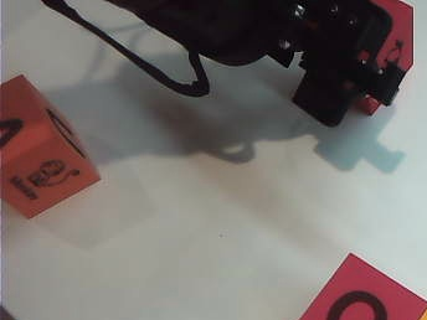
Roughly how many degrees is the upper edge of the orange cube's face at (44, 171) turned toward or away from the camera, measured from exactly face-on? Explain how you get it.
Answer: Normal (right, down, forward): [0.45, 0.66, -0.60]
Result: 45 degrees toward the camera.
